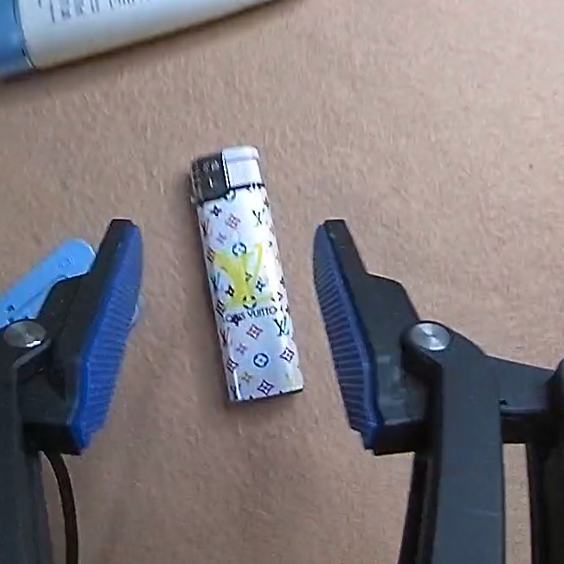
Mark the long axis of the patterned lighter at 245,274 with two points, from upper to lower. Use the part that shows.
222,149 and 267,397

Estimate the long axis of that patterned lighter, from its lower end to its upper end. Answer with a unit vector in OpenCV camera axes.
x=-0.19, y=-0.98, z=0.10

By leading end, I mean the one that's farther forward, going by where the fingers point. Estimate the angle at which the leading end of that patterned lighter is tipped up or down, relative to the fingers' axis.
48° up

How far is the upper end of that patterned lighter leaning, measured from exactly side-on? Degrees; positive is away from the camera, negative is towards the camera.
8

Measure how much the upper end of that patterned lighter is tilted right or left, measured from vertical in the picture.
10° left

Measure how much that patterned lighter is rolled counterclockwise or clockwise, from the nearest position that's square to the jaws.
13° counterclockwise

